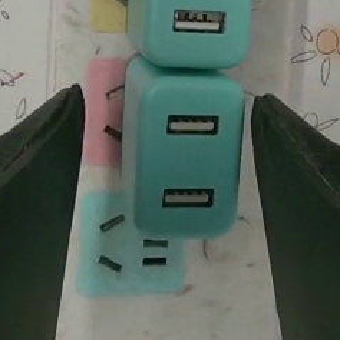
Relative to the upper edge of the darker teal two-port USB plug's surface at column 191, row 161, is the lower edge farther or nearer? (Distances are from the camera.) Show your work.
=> Normal (right, down, forward): (0.15, 0.33, -0.93)
Result: Farther
